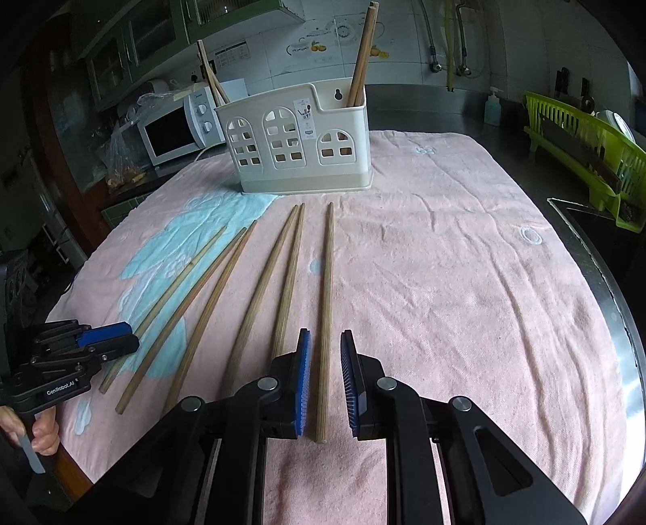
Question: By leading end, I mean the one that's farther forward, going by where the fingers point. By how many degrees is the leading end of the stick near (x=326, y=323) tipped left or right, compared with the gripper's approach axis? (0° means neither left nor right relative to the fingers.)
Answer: 3° right

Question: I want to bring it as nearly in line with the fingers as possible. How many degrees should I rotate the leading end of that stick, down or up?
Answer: turn it 32° down

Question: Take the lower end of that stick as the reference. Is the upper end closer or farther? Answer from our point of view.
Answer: farther

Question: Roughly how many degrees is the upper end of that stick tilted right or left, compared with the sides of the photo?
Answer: 2° right

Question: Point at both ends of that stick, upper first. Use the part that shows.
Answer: (x=330, y=202) and (x=321, y=442)

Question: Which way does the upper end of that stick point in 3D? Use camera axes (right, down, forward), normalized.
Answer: [0.04, -0.69, 0.72]

